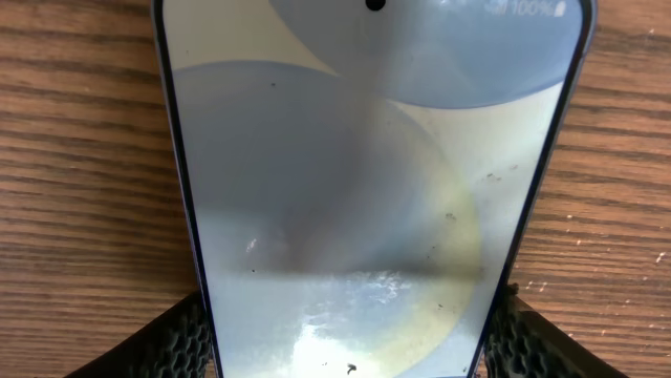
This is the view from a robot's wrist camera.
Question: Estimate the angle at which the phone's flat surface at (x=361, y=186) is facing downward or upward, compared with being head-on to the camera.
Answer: Down by 25 degrees.

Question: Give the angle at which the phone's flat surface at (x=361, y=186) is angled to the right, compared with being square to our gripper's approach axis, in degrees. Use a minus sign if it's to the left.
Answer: 1

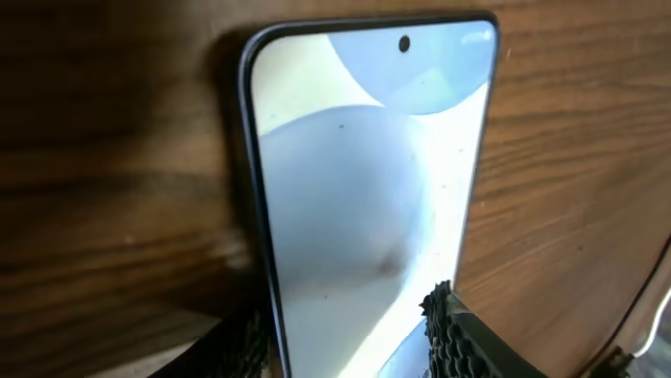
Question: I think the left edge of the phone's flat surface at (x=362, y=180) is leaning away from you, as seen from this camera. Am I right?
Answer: No.

